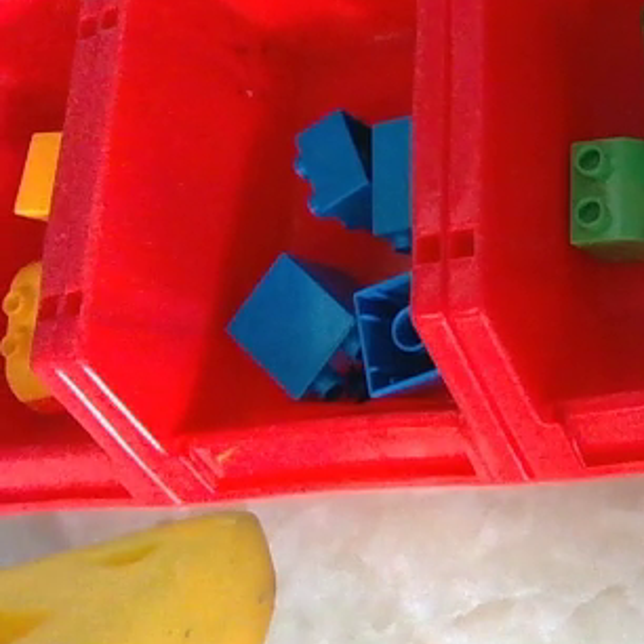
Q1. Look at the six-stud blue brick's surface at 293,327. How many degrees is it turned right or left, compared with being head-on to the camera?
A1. left by 39°

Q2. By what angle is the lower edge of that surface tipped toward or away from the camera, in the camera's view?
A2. toward the camera by 10°

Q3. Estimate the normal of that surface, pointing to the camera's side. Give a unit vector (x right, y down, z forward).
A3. [-0.60, -0.14, -0.79]

